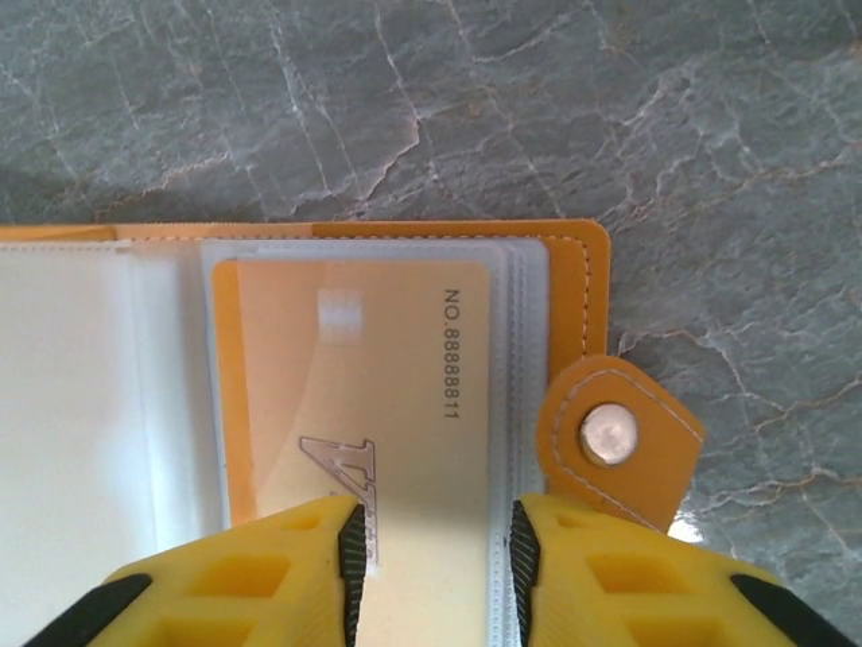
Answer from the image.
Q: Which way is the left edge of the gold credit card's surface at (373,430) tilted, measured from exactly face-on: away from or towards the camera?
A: away
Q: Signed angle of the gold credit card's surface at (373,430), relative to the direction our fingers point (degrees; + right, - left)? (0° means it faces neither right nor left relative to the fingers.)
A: -11
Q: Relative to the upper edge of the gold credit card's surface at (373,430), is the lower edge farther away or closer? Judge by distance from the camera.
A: farther away
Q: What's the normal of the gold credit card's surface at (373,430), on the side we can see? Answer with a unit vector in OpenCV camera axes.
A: (-0.19, 0.17, -0.97)
